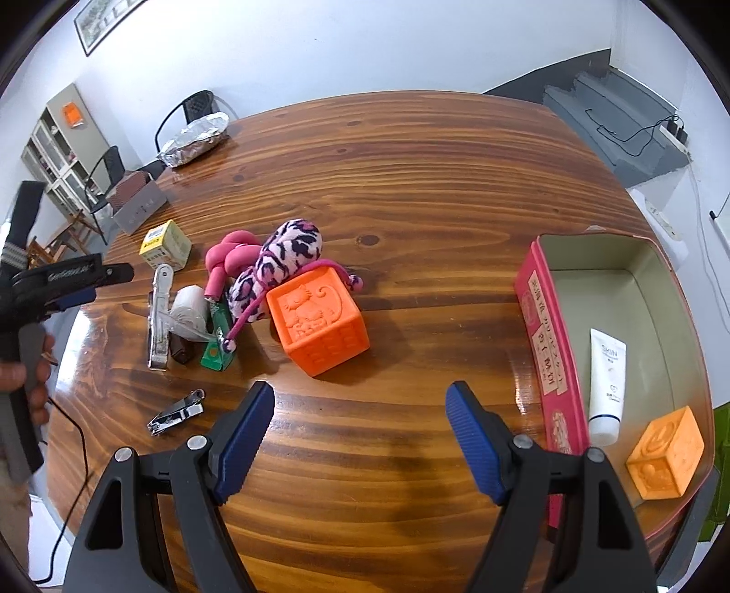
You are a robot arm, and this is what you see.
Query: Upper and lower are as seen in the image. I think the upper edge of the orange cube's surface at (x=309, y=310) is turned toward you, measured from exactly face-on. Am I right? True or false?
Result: False.
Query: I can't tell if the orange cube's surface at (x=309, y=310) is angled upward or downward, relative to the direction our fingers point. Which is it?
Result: Up.
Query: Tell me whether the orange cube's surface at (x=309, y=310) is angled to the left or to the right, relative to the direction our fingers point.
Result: Left.
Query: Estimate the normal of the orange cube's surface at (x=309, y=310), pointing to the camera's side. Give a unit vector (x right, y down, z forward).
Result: (-0.13, -0.52, -0.85)
